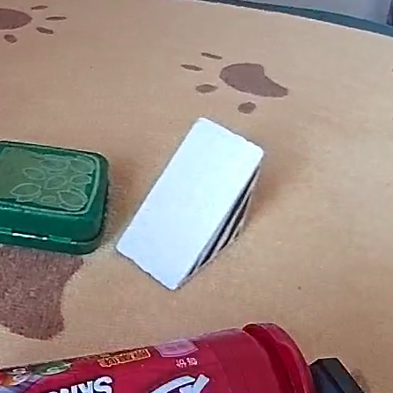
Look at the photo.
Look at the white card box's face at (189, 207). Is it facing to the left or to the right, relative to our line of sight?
left

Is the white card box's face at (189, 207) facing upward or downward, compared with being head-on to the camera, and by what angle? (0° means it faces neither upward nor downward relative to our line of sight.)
up by 15°

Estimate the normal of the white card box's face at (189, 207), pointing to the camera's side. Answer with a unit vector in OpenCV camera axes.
x=-0.29, y=-0.26, z=-0.92

